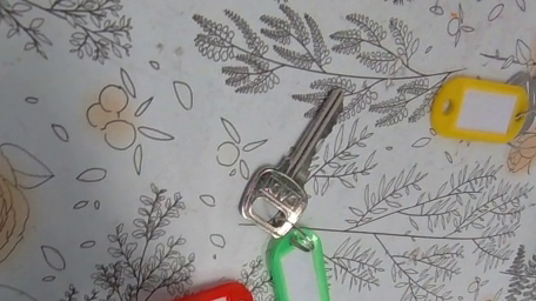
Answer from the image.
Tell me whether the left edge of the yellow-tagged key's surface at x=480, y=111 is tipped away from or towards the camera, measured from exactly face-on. towards
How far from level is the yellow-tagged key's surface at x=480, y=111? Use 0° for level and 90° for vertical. 4 deg
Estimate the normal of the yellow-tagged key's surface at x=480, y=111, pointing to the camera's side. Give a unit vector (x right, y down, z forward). [0.51, 0.08, -0.85]
